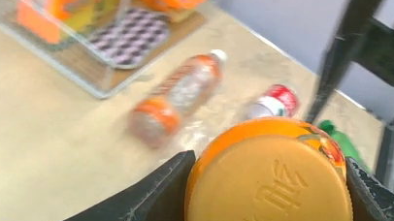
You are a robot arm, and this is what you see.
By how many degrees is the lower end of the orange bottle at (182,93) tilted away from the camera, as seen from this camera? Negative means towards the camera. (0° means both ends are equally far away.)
-41

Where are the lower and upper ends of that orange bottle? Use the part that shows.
(139,138) and (223,51)

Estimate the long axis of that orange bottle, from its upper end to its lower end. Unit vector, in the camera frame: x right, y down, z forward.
(-0.50, 0.58, -0.64)

